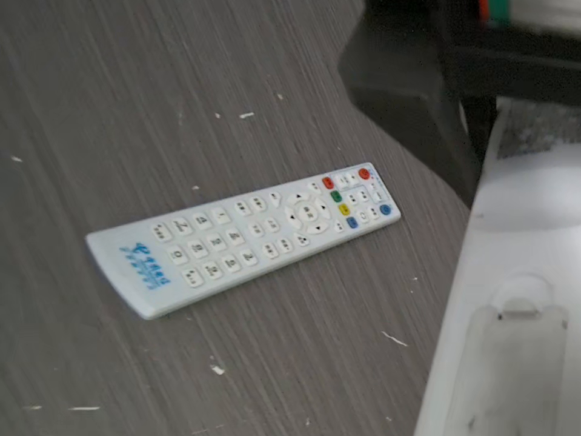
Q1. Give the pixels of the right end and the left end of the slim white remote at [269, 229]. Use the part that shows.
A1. [389, 186] and [112, 285]

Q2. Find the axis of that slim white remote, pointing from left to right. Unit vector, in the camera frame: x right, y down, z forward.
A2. [0.84, -0.37, 0.41]

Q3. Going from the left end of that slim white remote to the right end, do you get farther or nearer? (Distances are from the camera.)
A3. farther

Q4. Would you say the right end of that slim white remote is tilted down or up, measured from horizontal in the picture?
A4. up

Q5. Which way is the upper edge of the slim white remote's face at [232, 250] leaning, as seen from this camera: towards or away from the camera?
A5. away

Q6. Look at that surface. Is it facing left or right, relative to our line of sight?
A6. right

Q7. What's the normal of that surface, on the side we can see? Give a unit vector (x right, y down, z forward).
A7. [0.25, -0.40, -0.88]

